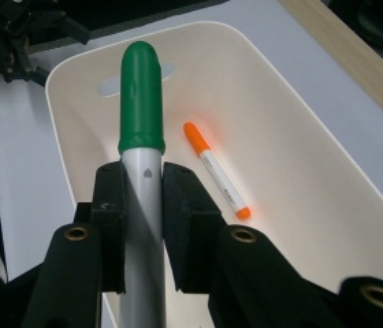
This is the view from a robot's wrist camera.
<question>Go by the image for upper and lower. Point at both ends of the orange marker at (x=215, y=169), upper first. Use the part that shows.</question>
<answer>(x=185, y=123) and (x=246, y=218)</answer>
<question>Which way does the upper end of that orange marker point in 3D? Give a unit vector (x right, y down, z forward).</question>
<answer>x=-0.47, y=-0.81, z=0.35</answer>
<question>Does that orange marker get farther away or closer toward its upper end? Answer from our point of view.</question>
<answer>farther away</answer>
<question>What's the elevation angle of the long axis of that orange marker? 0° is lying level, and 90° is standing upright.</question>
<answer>0 degrees</answer>
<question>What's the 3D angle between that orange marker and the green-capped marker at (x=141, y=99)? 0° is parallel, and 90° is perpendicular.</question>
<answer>26 degrees</answer>
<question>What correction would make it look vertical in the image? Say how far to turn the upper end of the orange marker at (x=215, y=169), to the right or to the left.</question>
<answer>turn it 33 degrees right</answer>
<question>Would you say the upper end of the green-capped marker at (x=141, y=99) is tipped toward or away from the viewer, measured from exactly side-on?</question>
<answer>away</answer>
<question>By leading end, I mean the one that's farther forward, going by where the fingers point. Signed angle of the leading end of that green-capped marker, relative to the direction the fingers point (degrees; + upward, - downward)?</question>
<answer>54</answer>
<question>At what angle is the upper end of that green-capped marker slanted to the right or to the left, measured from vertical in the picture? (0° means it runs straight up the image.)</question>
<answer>1 degree left</answer>
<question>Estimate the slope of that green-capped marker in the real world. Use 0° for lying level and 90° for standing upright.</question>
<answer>10 degrees</answer>
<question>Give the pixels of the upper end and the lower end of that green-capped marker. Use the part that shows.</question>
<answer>(x=141, y=41) and (x=142, y=153)</answer>
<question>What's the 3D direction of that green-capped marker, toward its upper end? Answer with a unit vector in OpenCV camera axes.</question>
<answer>x=-0.06, y=-0.95, z=0.31</answer>
